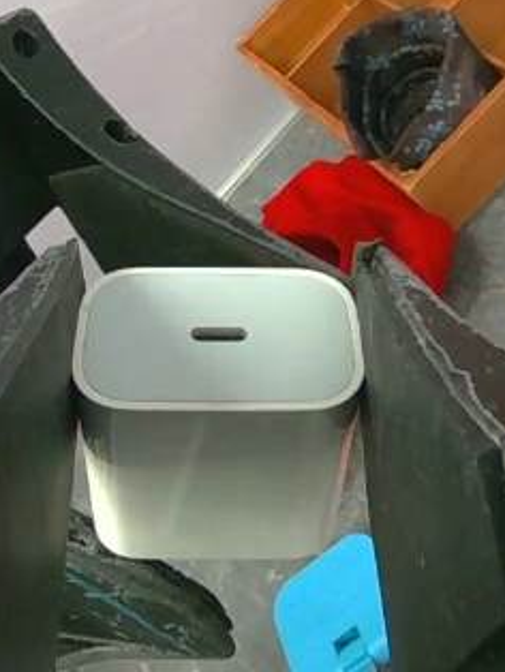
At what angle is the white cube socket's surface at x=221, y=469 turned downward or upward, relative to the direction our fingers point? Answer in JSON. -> {"direction": "up", "degrees": 14}
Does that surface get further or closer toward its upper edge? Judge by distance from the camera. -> Closer.
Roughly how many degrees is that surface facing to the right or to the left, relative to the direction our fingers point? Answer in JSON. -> {"direction": "right", "degrees": 2}
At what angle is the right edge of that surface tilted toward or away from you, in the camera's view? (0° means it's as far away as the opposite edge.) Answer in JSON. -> {"direction": "away", "degrees": 2}
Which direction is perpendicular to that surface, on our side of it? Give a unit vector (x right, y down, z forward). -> x=0.04, y=0.74, z=-0.67
